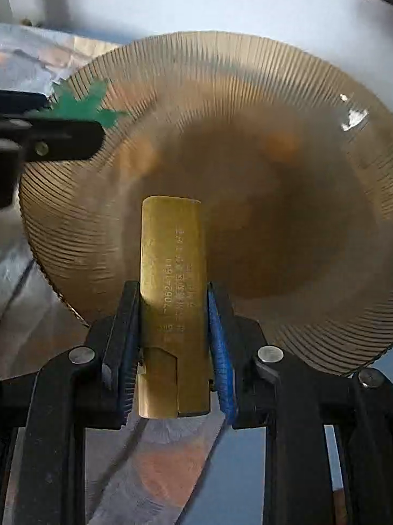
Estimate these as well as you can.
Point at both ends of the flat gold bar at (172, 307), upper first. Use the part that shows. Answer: (170, 195) and (175, 419)
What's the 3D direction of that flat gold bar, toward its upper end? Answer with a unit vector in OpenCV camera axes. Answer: x=-0.05, y=-0.94, z=0.33
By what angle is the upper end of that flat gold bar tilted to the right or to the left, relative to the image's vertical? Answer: to the left by 1°
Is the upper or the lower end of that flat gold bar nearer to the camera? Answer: the lower end
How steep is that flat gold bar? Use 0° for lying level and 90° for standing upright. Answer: 3°
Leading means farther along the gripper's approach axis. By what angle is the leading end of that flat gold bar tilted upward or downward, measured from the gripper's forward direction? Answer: upward by 46°
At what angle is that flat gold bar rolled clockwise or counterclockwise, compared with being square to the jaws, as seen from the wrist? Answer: counterclockwise by 2°
